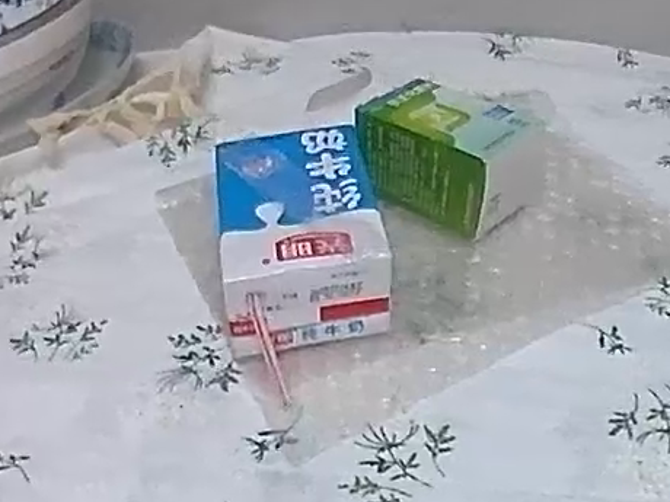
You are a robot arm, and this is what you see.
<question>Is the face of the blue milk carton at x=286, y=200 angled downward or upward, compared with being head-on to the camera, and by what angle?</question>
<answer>up by 56 degrees</answer>
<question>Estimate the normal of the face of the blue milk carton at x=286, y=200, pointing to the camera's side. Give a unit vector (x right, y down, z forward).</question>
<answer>x=-0.07, y=-0.79, z=-0.61</answer>
